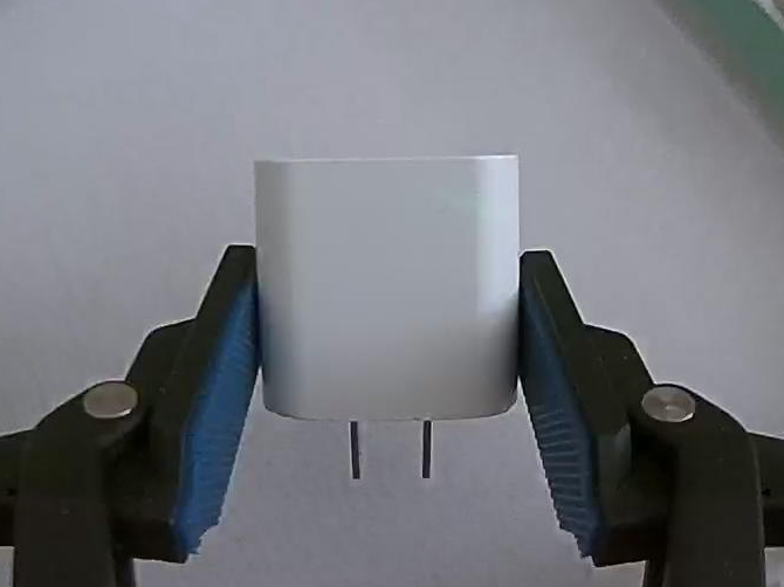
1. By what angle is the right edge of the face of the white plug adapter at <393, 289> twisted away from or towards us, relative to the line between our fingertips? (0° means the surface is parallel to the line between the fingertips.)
away by 3°
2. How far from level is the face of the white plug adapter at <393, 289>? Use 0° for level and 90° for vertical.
19°
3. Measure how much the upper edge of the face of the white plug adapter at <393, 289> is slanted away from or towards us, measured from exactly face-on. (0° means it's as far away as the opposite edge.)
towards by 8°
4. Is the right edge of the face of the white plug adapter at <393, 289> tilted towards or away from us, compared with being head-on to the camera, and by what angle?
away by 4°
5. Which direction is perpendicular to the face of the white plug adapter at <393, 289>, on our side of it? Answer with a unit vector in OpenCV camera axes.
x=0.06, y=0.14, z=-0.99
